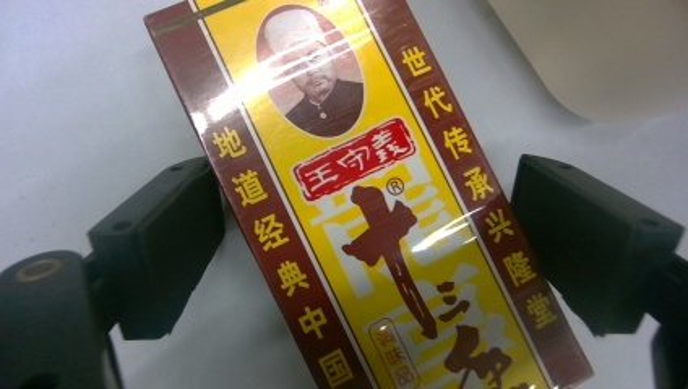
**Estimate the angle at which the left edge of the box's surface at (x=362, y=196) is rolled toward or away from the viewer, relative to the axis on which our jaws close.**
5° toward.

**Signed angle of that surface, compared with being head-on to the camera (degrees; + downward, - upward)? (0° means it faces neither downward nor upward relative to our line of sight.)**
-5

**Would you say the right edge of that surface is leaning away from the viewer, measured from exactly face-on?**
Yes.

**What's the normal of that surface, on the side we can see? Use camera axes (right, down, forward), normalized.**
(0.09, -0.10, -0.99)

